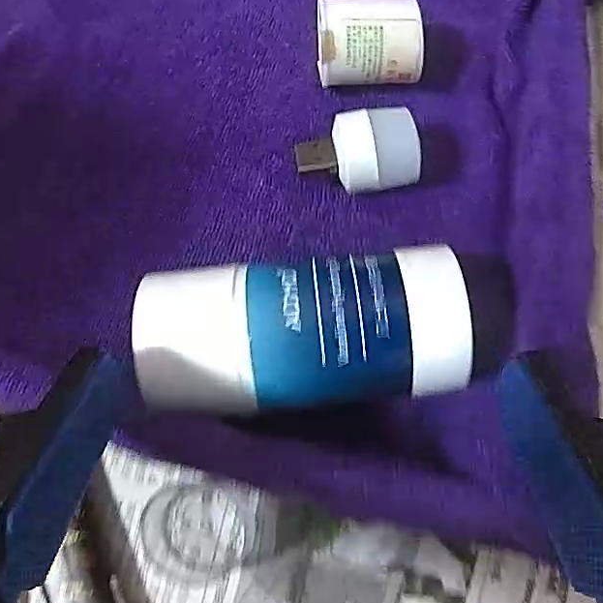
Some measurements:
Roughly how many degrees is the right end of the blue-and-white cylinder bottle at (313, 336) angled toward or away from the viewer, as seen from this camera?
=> toward by 1 degree
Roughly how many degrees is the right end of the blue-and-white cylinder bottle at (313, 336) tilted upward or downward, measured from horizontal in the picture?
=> up by 6 degrees
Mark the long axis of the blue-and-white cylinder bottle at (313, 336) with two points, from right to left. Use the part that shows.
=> (494, 314) and (130, 350)
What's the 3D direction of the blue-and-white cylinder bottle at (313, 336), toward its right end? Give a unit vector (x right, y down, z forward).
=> [0.99, -0.10, -0.03]
